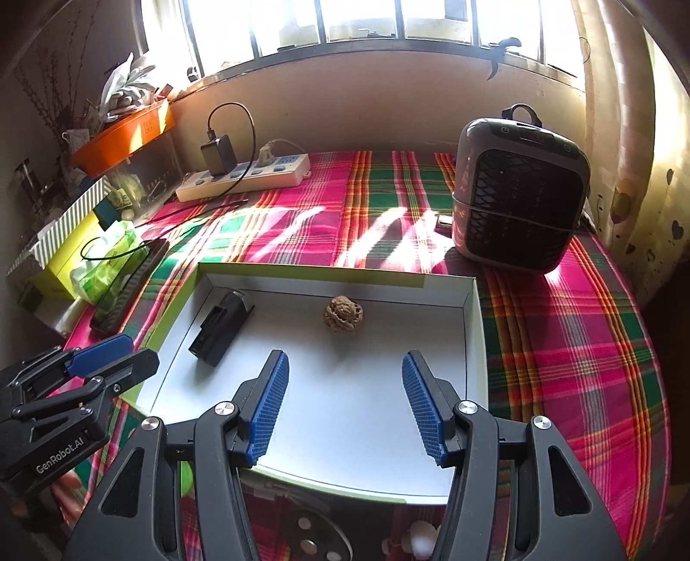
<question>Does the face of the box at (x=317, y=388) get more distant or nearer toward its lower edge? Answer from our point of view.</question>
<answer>Nearer</answer>
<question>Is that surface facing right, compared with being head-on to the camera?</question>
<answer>No</answer>
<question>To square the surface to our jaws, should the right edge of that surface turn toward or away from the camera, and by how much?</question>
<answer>Turn it 7° away from the camera</answer>
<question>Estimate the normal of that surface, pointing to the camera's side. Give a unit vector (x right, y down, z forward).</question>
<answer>(-0.11, -0.65, -0.75)</answer>
